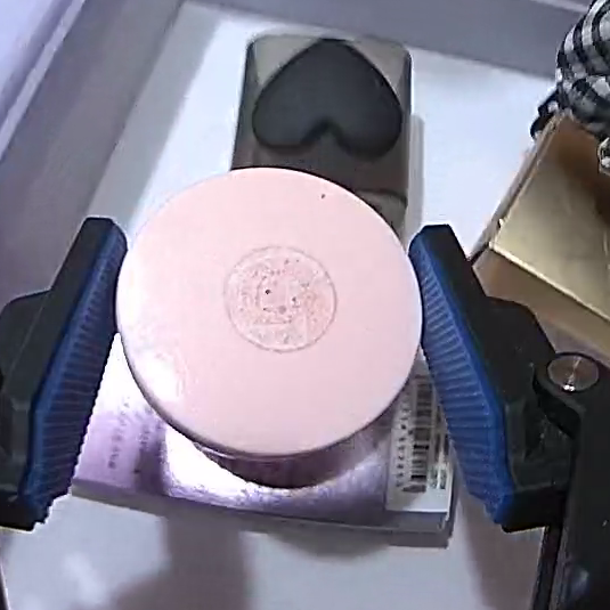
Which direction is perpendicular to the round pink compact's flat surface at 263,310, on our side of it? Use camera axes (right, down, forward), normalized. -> [0.13, -0.23, -0.96]
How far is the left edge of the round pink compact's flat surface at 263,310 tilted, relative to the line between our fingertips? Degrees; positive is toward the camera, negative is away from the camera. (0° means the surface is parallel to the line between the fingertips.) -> 3
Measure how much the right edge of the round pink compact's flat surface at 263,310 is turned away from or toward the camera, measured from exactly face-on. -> 5 degrees away from the camera
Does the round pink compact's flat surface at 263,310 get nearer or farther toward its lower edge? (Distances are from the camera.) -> Nearer
